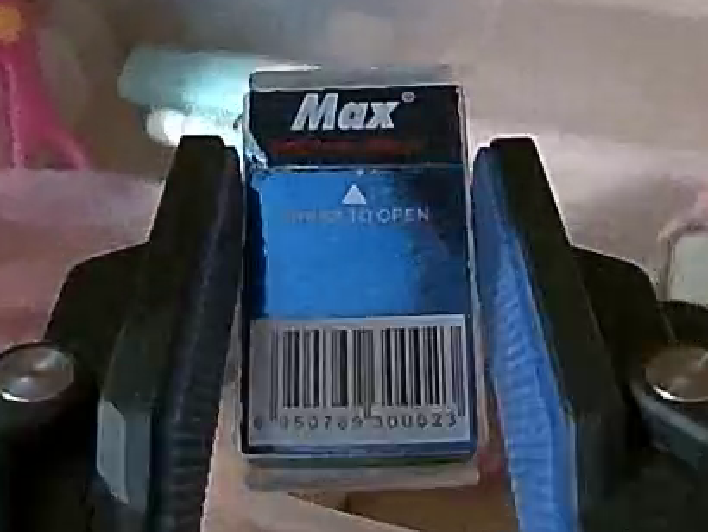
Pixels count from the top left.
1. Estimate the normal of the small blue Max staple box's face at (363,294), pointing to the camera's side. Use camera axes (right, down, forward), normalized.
(0.02, -0.24, -0.97)
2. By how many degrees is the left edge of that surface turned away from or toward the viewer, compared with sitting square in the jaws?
1 degree toward
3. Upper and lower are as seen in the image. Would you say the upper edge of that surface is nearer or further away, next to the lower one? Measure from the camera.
further away
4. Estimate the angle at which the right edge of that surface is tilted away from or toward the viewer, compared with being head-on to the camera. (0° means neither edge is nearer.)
2 degrees away
